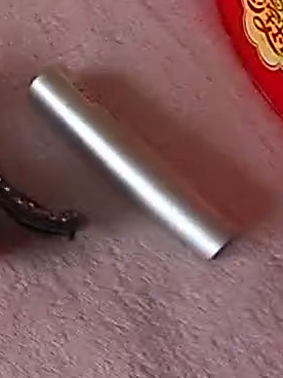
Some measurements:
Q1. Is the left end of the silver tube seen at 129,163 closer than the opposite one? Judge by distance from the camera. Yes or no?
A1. no

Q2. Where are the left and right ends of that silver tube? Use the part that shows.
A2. 38,75 and 224,246

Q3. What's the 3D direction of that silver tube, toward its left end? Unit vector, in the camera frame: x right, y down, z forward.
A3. [-0.71, -0.69, 0.13]

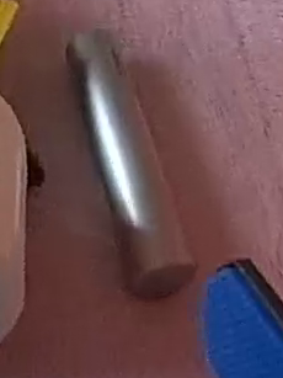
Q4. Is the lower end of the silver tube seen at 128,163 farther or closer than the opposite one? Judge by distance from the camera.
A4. closer

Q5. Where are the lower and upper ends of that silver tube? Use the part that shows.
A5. 164,296 and 87,31

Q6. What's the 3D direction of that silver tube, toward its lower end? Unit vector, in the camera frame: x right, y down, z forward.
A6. [0.25, 0.82, -0.51]

